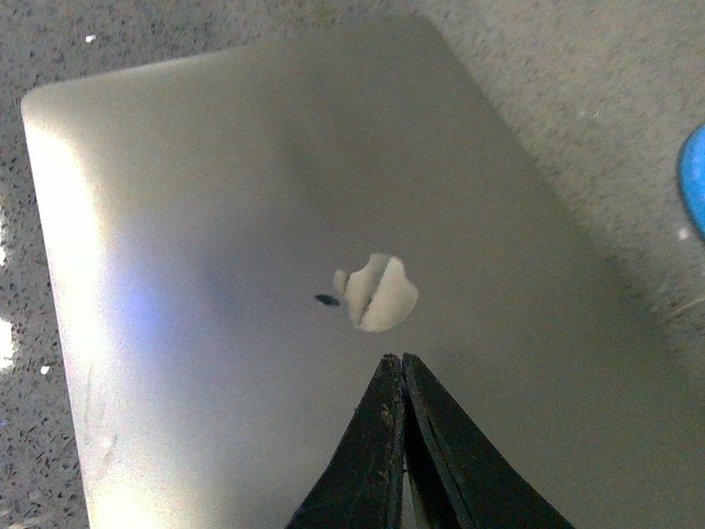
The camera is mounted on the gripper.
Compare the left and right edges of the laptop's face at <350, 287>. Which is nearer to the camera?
left
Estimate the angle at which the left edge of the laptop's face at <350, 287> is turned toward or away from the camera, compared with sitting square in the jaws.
toward by 8 degrees
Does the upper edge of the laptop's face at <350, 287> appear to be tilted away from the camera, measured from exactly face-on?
yes
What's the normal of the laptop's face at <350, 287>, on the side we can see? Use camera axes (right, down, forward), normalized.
x=0.14, y=-0.46, z=-0.87
